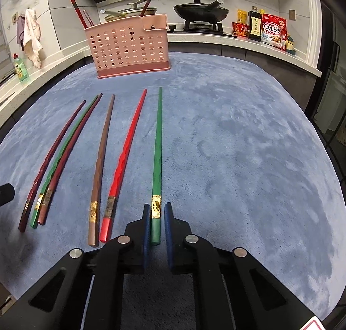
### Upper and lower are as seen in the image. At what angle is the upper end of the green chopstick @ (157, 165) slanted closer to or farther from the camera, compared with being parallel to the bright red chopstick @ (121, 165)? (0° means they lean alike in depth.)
0°

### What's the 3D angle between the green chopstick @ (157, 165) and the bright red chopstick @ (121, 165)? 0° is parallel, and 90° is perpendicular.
3°

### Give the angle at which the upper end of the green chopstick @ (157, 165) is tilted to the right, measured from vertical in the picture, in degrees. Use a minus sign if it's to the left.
2

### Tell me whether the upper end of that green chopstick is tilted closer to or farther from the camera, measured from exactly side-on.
farther

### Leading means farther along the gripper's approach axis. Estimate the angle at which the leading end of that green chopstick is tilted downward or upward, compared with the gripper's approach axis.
up by 40°

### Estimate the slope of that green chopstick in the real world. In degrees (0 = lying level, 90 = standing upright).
0°

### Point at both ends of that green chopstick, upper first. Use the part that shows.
(160, 86) and (154, 245)

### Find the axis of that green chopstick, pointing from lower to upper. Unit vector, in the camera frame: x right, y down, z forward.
x=-0.03, y=-0.79, z=0.61

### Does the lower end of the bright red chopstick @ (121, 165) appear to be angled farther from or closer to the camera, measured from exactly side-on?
closer

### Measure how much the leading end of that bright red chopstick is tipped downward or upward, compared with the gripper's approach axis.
up by 40°

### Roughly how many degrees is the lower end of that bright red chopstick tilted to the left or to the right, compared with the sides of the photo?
left by 15°

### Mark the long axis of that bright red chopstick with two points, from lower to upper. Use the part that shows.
(103, 242) and (145, 89)

